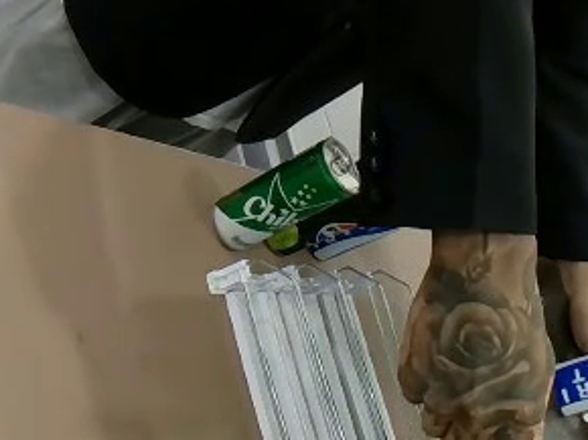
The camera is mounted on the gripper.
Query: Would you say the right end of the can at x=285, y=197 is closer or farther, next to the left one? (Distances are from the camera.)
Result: closer
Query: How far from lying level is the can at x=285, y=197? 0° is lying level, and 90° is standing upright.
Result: 88°
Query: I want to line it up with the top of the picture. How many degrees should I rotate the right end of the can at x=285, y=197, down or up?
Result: turn it down by 27°
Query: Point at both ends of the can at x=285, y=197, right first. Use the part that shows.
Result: x=353, y=163 and x=217, y=232
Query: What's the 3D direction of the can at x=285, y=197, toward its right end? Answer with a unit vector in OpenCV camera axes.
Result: x=0.79, y=-0.38, z=-0.48
